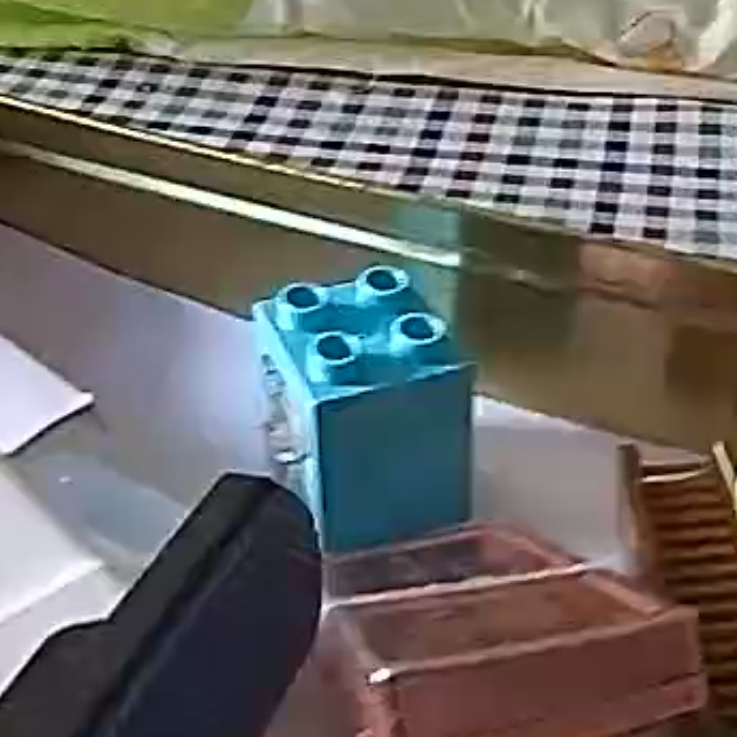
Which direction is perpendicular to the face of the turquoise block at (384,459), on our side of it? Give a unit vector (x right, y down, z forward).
[0.27, 0.49, -0.83]
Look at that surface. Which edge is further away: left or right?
right
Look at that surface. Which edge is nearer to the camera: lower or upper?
upper
